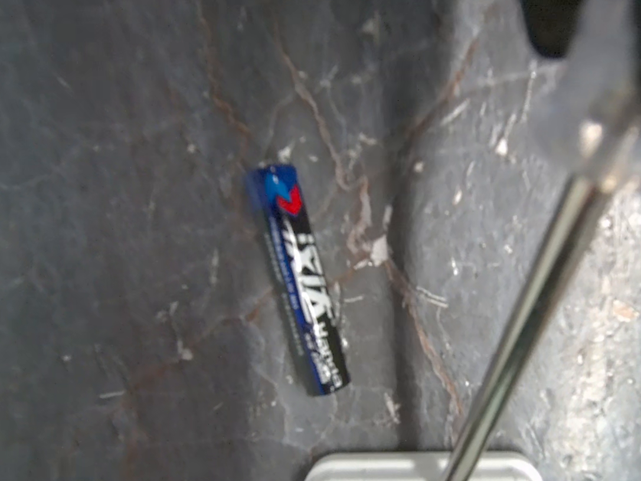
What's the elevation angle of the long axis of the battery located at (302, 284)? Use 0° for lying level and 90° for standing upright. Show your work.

Ends: lower (330, 393); upper (271, 165)
Axis, upper to lower (right, down, forward): (0.23, 0.97, -0.04)
Up: (-0.23, 0.01, -0.97)
Result: 0°

